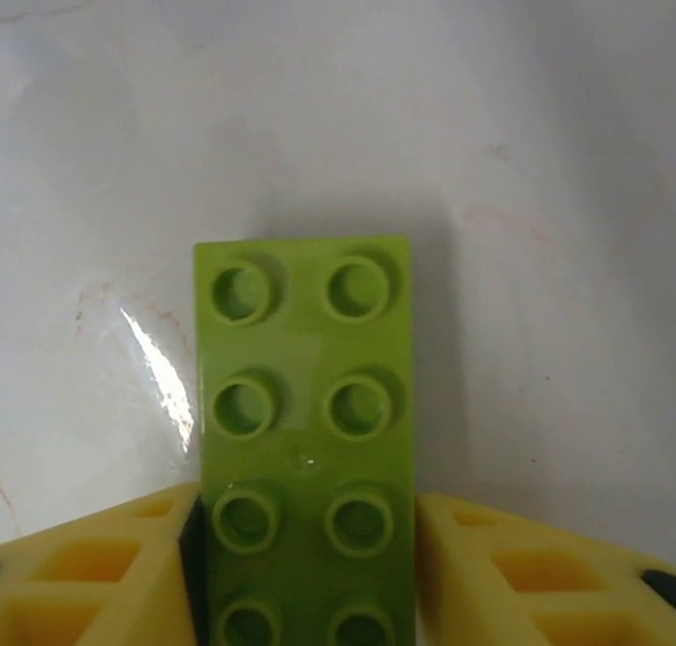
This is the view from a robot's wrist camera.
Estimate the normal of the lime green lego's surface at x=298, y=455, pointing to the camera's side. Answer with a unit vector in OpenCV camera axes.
(-0.04, 0.04, -1.00)
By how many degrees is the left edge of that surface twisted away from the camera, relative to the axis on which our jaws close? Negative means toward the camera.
5
